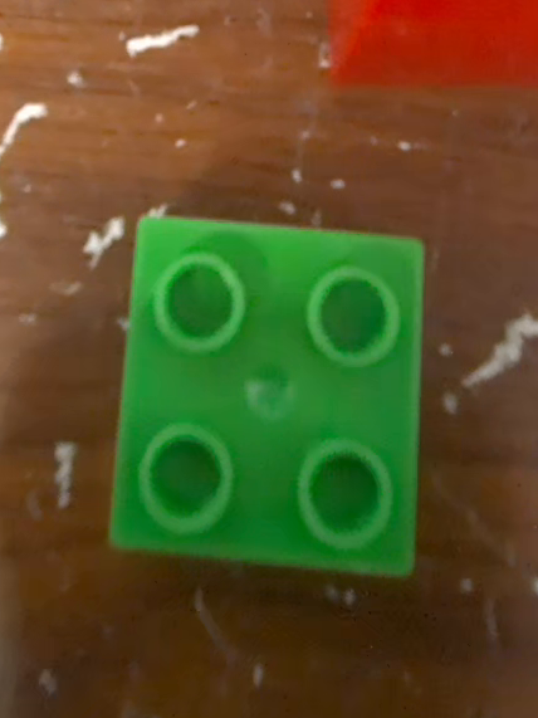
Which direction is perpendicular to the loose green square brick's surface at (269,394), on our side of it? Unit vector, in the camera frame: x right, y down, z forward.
[0.00, 0.13, -0.99]

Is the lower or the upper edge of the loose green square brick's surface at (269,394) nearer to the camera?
upper

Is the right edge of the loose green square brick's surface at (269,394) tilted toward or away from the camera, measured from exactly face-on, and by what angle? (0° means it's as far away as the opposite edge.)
0 degrees

